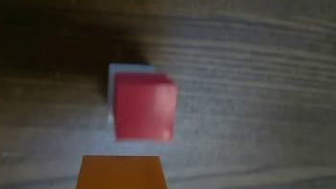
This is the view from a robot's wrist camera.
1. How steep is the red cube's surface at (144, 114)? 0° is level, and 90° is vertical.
3 degrees
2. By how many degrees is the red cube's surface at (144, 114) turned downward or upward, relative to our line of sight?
18 degrees downward
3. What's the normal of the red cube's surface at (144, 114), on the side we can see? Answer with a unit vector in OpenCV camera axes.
(0.16, 0.24, -0.96)
